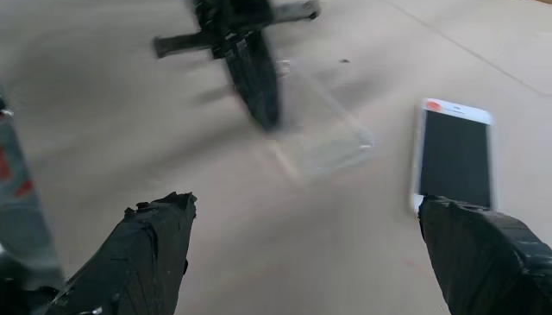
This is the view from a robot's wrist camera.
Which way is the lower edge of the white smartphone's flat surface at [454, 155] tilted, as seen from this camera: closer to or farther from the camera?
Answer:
closer
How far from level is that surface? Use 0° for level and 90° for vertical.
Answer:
0°
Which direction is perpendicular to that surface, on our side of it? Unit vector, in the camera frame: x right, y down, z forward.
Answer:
(0.01, -0.63, -0.77)
